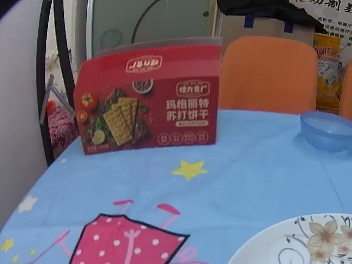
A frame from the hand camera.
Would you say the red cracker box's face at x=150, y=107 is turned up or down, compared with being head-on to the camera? down
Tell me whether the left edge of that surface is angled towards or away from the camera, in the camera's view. away
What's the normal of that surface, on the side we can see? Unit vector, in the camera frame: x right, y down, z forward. [-0.14, 0.37, -0.92]
